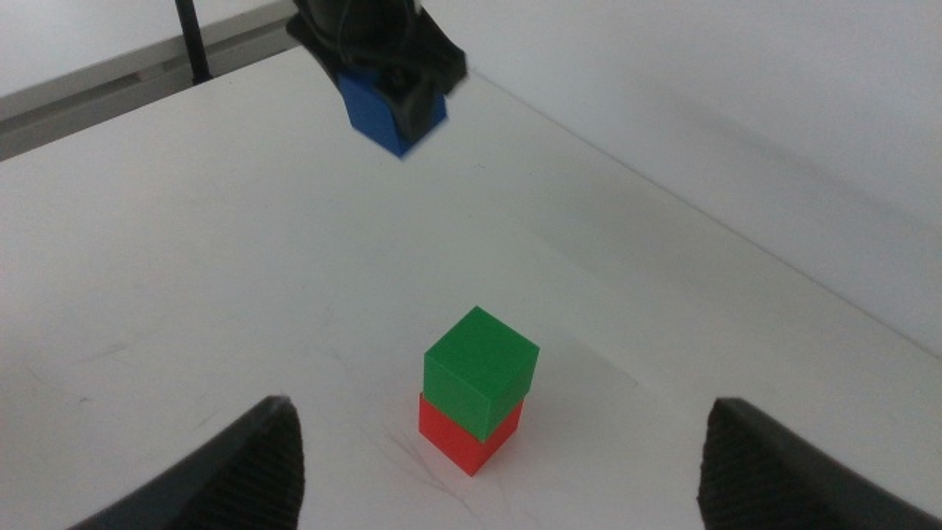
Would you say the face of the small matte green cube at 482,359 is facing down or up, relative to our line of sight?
up

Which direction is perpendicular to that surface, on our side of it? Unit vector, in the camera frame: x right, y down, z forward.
[0.04, -0.62, -0.78]

